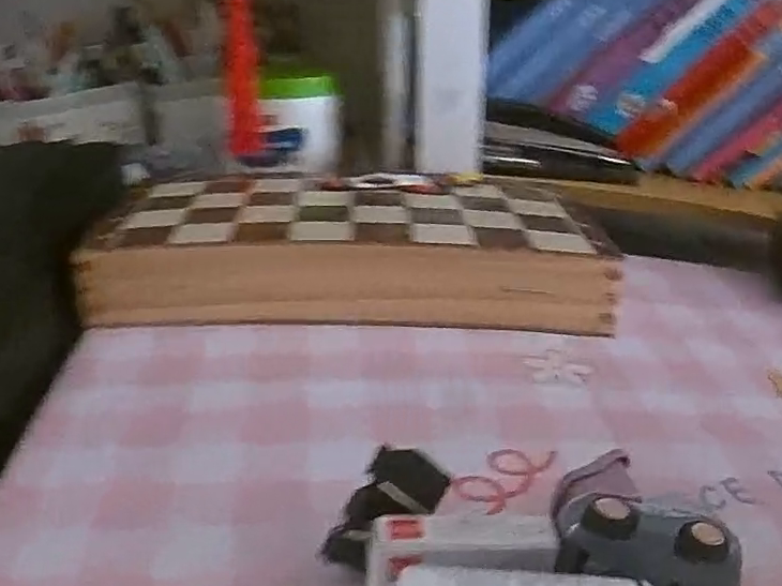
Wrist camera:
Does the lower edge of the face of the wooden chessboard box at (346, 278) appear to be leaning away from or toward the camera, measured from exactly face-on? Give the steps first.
Normal (right, down, forward): (0.05, 0.27, -0.96)
Result: Away from the camera
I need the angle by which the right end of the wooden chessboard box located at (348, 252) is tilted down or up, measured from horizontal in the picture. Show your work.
Ends: right (620, 269); left (75, 260)
Result: Down by 1 deg
